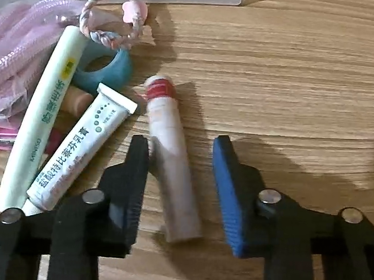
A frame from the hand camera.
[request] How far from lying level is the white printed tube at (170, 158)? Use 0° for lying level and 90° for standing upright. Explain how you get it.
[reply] Ends: upper (156, 75); lower (186, 240)
Axis, lower to upper (right, down, forward): x=-0.19, y=-0.91, z=0.36
Up: x=-0.07, y=-0.43, z=-0.90
Result: 4 deg
